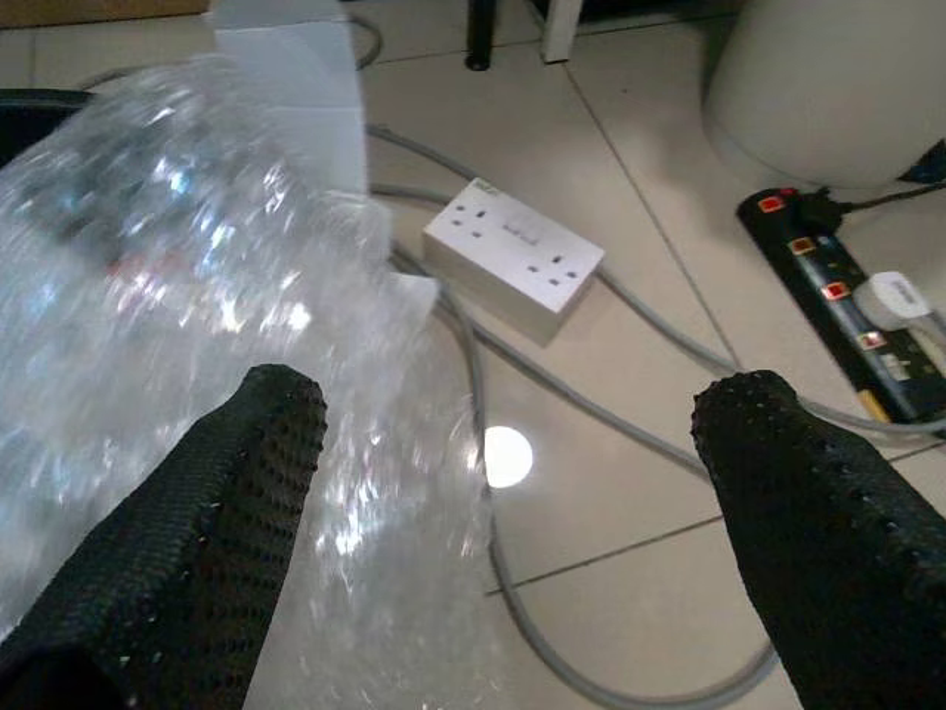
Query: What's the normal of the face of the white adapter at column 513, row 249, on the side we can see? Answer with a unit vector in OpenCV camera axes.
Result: [0.04, -0.46, -0.89]
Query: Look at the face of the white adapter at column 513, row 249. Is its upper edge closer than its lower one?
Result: no
